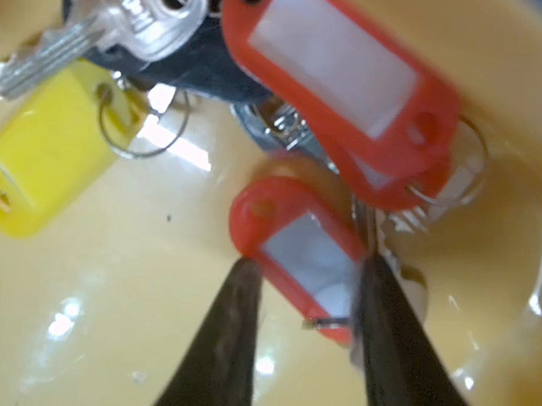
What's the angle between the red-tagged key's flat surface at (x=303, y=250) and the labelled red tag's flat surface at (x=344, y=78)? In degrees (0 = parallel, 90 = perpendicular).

11 deg.

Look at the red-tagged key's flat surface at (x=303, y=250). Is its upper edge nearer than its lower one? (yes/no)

Yes.

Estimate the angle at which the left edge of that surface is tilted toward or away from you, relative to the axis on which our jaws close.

Away from me by 3 deg.

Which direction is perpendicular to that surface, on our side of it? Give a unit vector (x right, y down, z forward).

x=-0.14, y=0.40, z=-0.90

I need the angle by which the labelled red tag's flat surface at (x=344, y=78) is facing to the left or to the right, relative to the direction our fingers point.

To the right by 7 deg.

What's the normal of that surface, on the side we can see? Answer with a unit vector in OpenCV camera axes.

x=0.03, y=0.32, z=-0.95

